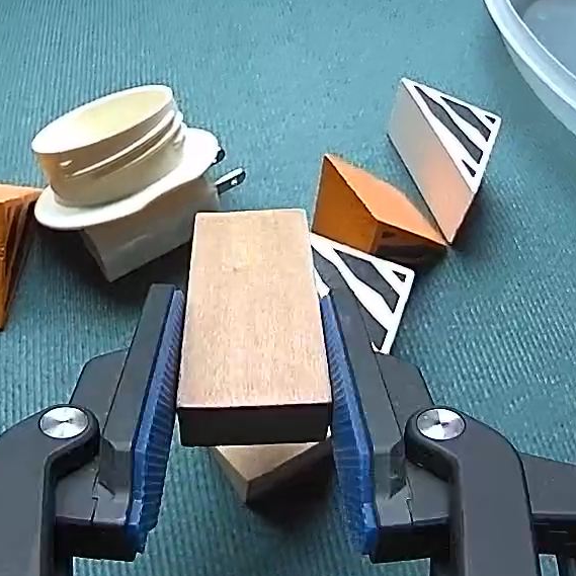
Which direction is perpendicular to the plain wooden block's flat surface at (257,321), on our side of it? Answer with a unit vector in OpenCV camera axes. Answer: (-0.04, -0.69, -0.72)
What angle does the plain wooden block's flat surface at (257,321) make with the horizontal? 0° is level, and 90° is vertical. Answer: 16°
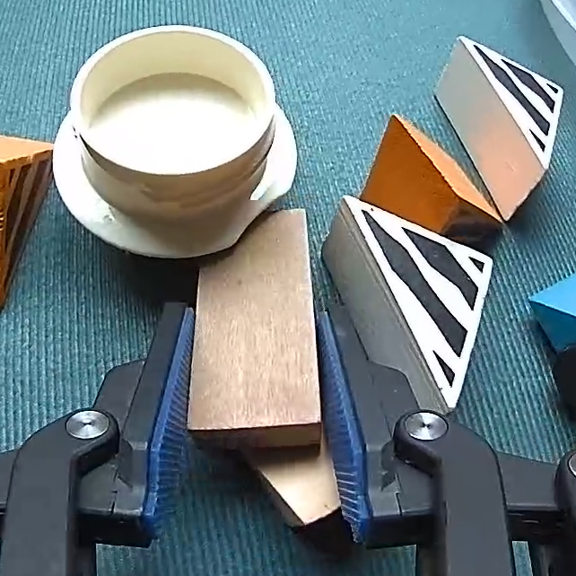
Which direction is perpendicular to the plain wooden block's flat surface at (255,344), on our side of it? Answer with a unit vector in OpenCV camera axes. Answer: (-0.10, -0.61, -0.79)
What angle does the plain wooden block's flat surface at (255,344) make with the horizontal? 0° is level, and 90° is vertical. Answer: 19°
